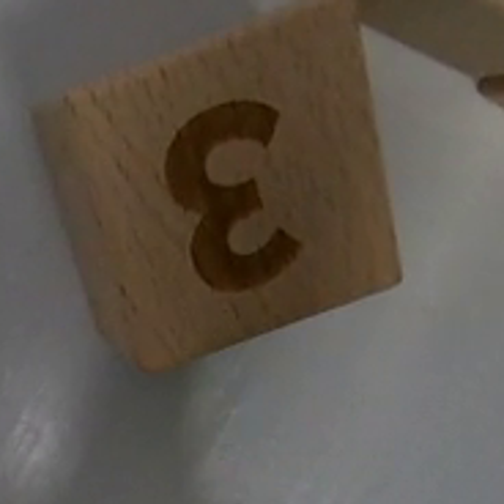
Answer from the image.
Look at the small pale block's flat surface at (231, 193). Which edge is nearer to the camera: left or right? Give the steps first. Normal (right, down, forward): x=0.28, y=0.09, z=-0.96
Result: the left edge
